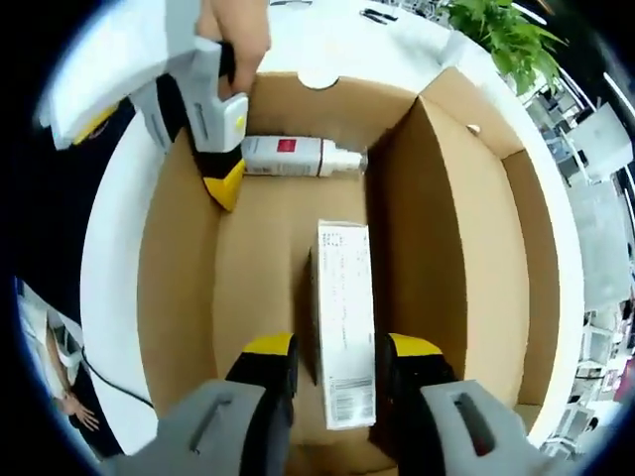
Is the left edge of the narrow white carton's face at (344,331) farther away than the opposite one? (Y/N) N
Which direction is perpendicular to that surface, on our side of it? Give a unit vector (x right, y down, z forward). [0.11, -0.28, -0.95]
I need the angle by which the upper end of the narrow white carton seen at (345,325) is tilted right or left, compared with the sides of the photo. left by 3 deg
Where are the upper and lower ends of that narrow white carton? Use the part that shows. (339,219) and (349,428)
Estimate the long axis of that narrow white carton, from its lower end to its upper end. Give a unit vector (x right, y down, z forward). [-0.03, -0.96, 0.28]
